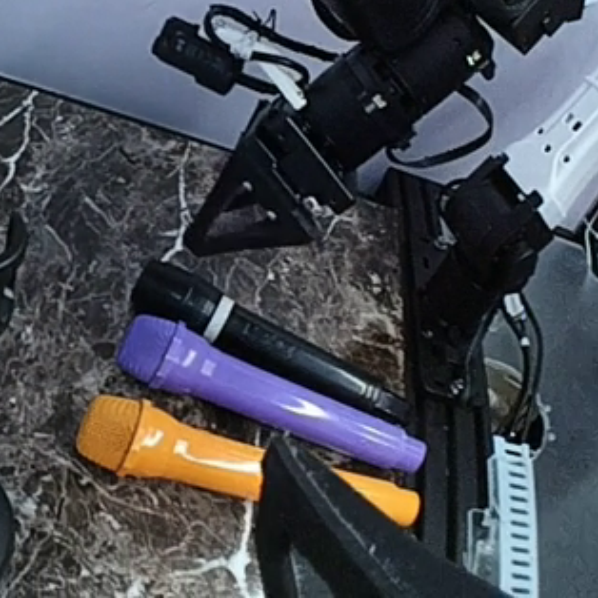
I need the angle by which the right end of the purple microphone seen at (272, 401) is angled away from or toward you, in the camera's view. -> Away by 17 degrees.
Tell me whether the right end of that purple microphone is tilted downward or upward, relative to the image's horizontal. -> Down.
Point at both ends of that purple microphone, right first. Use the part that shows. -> (422, 460) and (125, 337)
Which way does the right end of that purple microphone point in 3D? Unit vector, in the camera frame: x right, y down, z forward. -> (0.89, 0.39, 0.25)
